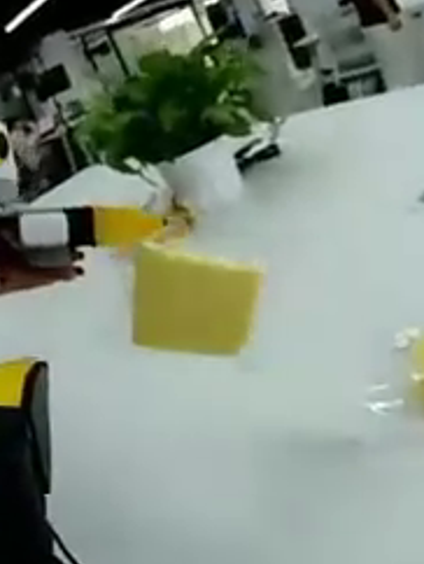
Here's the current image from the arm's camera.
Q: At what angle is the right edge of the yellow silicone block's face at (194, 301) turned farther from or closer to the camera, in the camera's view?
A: Closer by 3°
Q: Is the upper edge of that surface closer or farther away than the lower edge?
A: Closer
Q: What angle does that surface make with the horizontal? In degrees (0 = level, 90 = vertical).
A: 71°
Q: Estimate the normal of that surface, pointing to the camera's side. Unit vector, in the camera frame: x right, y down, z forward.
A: [-0.02, 0.15, -0.99]
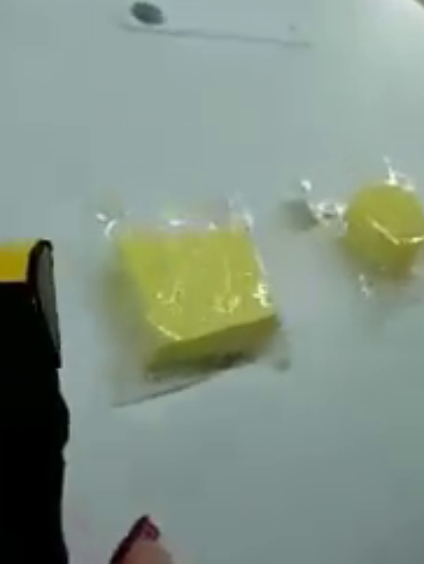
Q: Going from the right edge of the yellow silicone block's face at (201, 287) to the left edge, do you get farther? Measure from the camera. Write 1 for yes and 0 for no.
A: 0
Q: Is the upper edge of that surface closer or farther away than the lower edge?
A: Farther away
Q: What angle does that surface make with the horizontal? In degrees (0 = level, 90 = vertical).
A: 2°
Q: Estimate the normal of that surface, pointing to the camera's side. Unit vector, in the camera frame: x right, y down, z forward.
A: [0.36, -0.49, -0.79]
